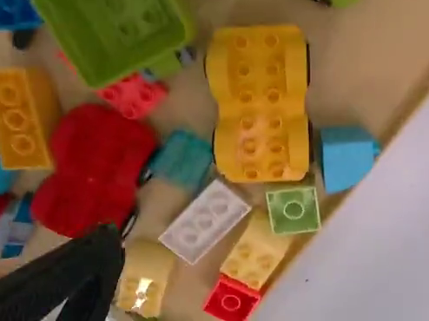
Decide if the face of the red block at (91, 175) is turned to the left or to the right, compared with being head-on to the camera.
Left.
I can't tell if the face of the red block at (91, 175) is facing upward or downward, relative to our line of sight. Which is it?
Down.
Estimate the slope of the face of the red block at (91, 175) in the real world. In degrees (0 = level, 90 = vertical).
4°.
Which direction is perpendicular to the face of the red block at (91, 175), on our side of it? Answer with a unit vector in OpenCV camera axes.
[-0.25, 0.31, -0.92]
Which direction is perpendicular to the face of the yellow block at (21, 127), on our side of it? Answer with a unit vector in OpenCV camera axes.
[-0.22, 0.34, -0.91]
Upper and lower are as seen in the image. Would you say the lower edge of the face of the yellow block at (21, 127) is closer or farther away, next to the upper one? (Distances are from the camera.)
Farther away.
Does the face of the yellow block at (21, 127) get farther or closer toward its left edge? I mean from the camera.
Farther.
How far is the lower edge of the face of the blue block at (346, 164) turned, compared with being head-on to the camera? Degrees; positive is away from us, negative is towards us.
22
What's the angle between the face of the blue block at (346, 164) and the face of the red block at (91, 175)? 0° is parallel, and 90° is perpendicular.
3°.
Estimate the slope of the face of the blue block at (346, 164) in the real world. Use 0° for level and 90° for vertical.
0°.
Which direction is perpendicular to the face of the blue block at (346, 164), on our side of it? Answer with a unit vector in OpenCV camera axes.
[-0.23, 0.36, -0.90]
